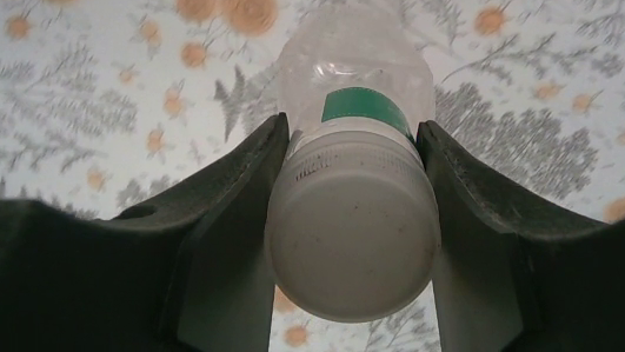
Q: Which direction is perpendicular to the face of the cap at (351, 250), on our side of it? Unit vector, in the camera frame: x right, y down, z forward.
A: (-0.09, 0.37, -0.92)
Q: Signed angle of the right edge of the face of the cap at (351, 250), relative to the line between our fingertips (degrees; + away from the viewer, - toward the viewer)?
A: 1
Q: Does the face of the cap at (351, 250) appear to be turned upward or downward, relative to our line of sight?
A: down
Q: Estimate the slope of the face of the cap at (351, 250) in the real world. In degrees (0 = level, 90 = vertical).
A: 4 deg
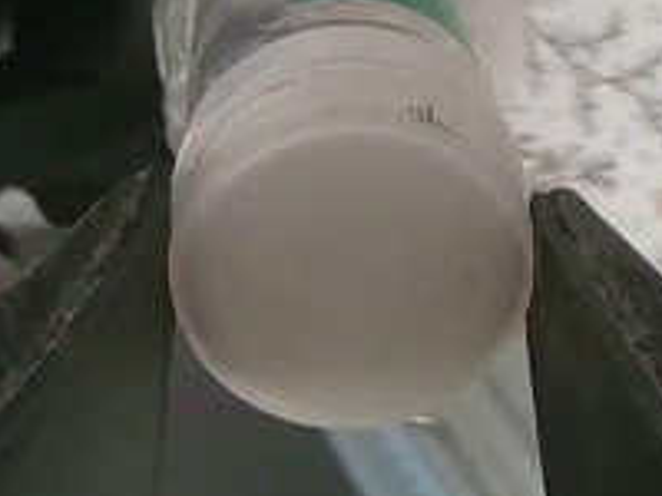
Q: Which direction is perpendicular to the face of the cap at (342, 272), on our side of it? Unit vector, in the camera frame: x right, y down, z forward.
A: (-0.01, 0.61, -0.79)
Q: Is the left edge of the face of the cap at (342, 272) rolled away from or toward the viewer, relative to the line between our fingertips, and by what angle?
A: toward by 1 deg
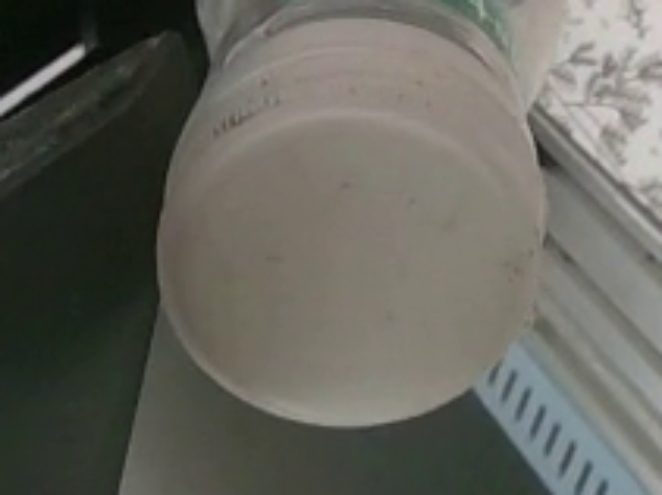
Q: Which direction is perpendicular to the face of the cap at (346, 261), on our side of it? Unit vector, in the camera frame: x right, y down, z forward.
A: (-0.08, 0.50, -0.86)
